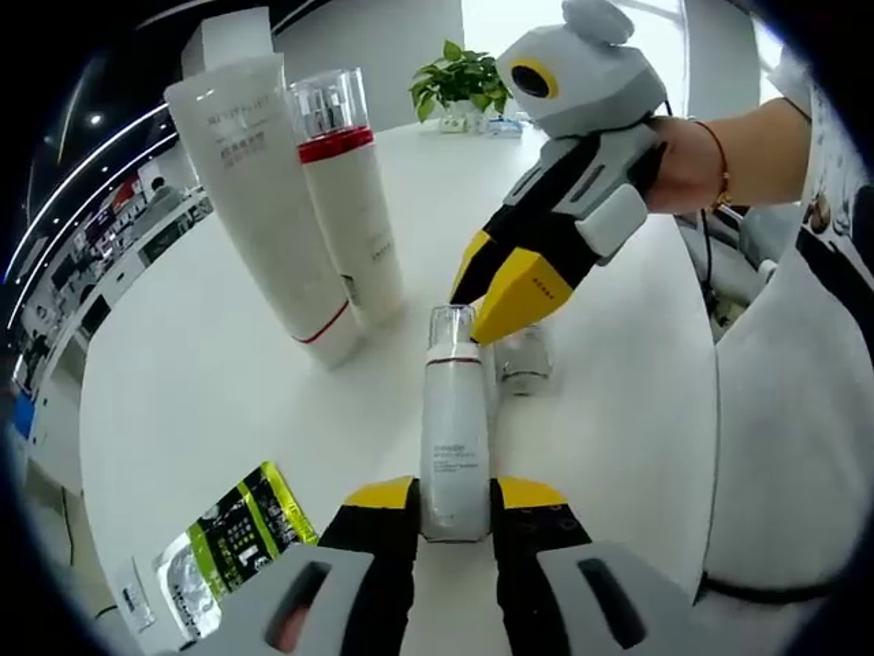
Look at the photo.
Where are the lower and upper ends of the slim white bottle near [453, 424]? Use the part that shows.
[455, 542] and [451, 305]
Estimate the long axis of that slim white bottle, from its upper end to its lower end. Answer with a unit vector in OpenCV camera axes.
[-0.02, 0.77, -0.64]
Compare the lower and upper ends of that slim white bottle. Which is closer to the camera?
lower
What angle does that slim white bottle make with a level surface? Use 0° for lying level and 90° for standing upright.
4 degrees
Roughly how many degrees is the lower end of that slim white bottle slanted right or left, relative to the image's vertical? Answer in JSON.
{"direction": "right", "degrees": 1}
